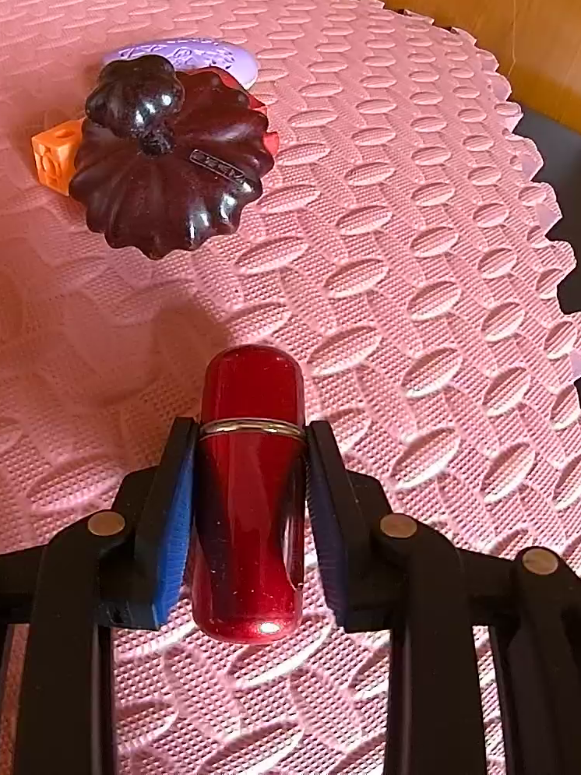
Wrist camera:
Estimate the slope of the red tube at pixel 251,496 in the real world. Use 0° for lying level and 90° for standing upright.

4 degrees

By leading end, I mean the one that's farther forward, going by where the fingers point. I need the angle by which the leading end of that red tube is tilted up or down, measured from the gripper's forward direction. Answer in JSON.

{"direction": "up", "degrees": 46}

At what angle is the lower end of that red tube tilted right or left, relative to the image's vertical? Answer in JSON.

{"direction": "left", "degrees": 2}

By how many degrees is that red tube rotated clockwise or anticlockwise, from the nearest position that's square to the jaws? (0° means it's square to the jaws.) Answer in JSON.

{"direction": "clockwise", "degrees": 3}

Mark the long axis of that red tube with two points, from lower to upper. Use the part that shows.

244,644 and 257,345

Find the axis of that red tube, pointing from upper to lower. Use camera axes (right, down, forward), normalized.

x=-0.01, y=0.94, z=-0.33

